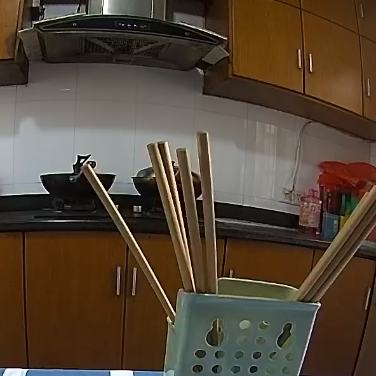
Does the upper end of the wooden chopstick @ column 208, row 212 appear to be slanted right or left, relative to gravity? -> left
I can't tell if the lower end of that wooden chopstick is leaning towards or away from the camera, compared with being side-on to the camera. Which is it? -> away
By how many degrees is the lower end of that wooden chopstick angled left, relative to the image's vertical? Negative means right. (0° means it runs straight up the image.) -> -3
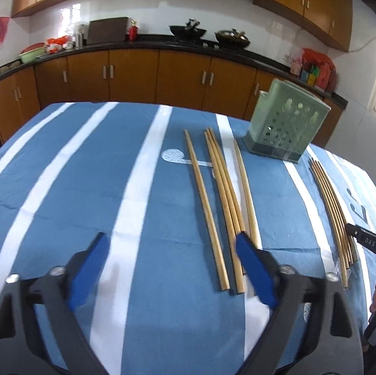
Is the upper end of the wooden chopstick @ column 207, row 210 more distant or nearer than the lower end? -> more distant
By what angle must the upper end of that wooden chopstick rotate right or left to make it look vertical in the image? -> turn it 14° right
